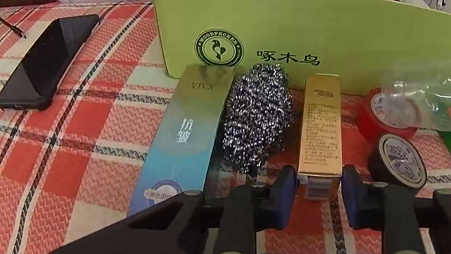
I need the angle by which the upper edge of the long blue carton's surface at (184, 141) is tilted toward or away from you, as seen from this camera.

39° away from me

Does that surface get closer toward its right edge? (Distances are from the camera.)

yes

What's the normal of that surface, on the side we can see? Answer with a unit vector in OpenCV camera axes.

[-0.08, -0.66, -0.75]

